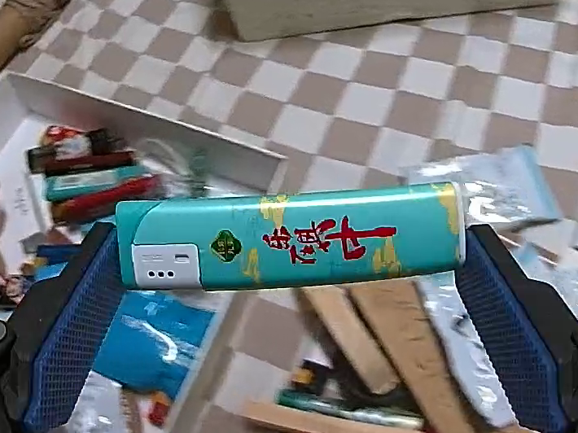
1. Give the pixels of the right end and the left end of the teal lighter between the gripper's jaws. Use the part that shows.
x=466, y=223 and x=117, y=254
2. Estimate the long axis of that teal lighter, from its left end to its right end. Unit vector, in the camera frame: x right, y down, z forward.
[0.99, -0.09, -0.05]
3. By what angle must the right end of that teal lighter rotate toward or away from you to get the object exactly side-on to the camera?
turn it away from me by 3 deg
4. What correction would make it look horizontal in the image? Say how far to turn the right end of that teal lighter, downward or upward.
turn it down by 5 deg
